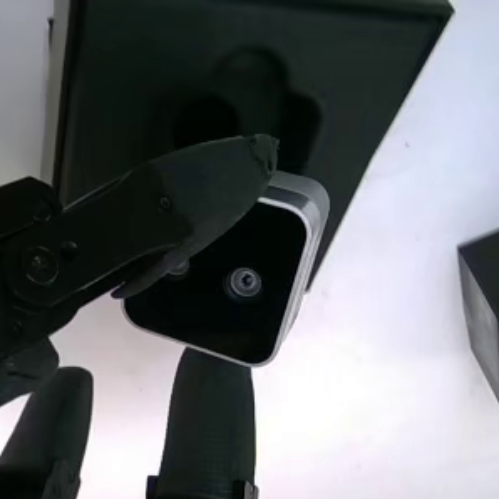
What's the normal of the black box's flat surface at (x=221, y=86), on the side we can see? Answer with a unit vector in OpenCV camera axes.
[0.25, 0.70, -0.67]

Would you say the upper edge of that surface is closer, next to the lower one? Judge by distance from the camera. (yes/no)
Yes.

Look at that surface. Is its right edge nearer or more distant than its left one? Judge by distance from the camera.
More distant.

